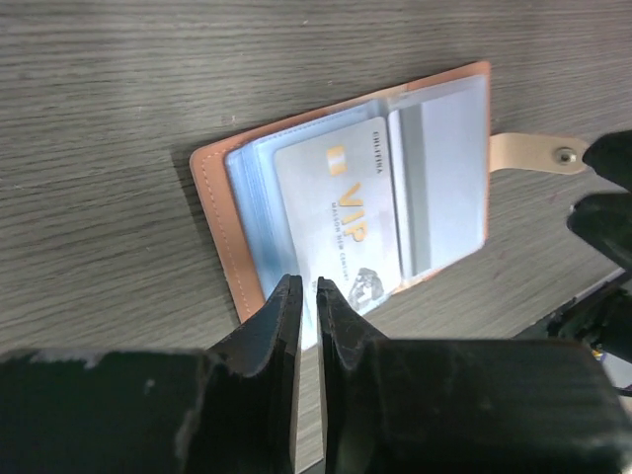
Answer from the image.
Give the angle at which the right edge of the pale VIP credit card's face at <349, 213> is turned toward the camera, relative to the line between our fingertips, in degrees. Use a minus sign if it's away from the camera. -31
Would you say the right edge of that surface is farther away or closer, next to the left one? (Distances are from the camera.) farther away
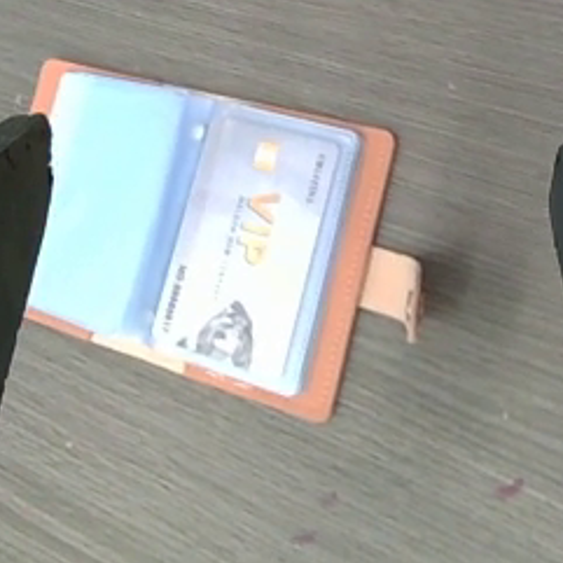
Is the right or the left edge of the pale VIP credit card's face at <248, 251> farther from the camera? the left edge
